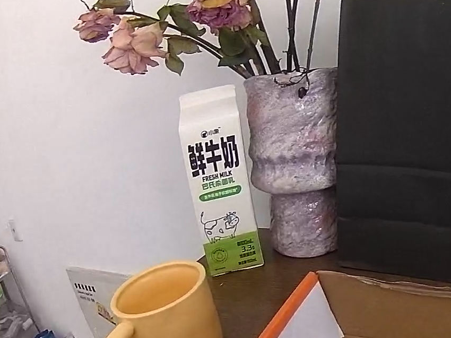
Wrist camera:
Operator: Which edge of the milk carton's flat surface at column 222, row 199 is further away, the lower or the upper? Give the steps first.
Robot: Normal (right, down, forward): x=-0.02, y=0.19, z=-0.98
Result: Lower
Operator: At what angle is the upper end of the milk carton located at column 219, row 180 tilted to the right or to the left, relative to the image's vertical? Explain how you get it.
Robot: Ends: upper column 206, row 89; lower column 239, row 271
Result: Left by 10°
